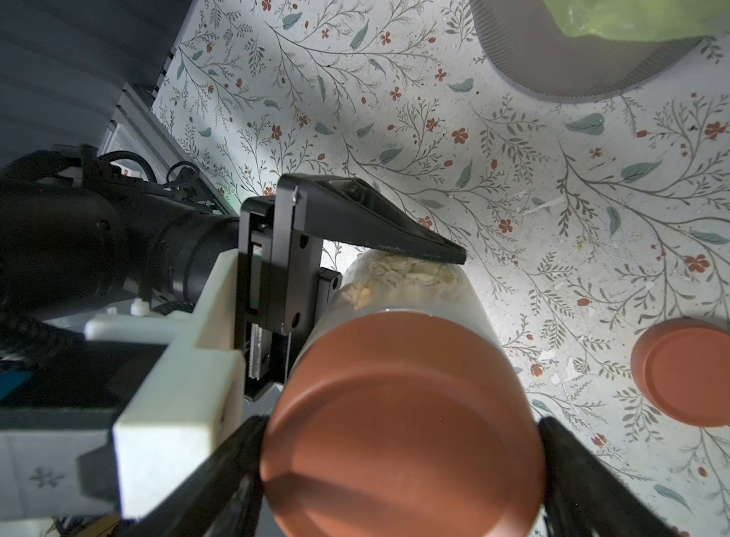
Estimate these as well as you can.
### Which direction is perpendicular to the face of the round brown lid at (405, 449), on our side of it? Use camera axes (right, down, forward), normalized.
x=-0.14, y=0.19, z=-0.97

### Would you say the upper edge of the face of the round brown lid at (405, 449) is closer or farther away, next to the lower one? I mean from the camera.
Closer

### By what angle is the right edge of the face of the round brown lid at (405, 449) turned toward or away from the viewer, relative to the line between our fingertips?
0°

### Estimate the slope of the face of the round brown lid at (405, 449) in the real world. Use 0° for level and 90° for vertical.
21°

